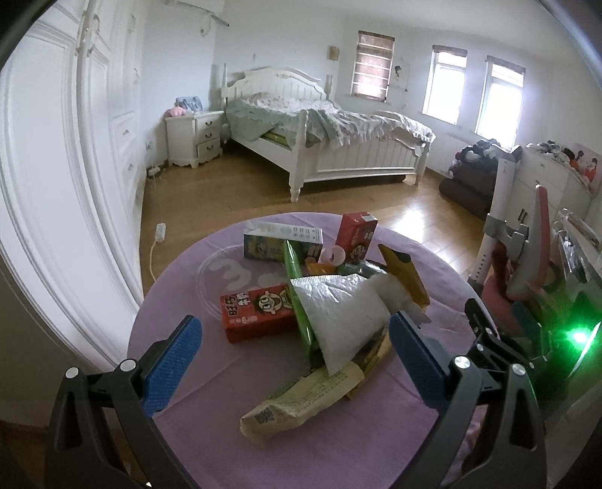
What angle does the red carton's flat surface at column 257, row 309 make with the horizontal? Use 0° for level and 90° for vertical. 3 degrees.
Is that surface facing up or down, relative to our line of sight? Up.
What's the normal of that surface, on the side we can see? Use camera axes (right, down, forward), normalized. [0.09, -0.79, -0.61]
